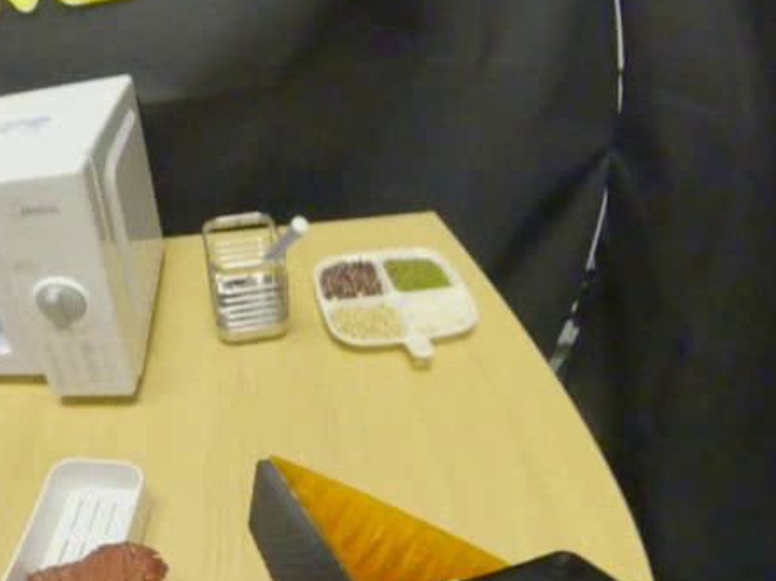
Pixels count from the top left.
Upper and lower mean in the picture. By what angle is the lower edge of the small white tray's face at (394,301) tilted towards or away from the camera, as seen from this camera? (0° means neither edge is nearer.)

towards by 54°

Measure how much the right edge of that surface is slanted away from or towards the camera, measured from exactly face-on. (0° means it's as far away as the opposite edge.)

away by 7°

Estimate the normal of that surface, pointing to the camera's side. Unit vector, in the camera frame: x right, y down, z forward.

(0.06, -0.82, -0.57)

